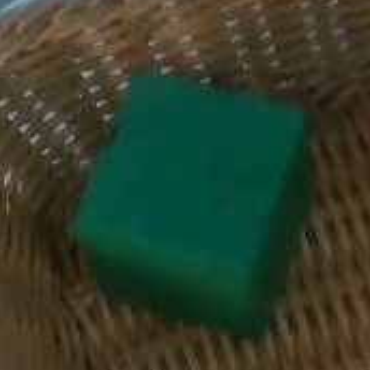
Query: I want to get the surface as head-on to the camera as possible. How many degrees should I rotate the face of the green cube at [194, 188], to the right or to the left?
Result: Turn it right by 9°
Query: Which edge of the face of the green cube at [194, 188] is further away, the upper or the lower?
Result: Upper
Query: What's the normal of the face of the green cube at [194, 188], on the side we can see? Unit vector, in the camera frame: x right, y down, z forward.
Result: x=-0.15, y=-0.41, z=-0.90
